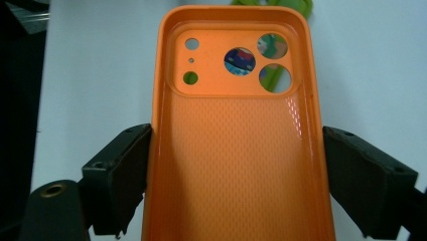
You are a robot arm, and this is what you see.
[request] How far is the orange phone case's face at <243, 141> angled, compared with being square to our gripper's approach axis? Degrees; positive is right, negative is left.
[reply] -1
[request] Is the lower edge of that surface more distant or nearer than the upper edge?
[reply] nearer
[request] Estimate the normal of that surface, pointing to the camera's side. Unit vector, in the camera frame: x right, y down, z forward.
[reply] x=-0.01, y=-0.26, z=-0.97
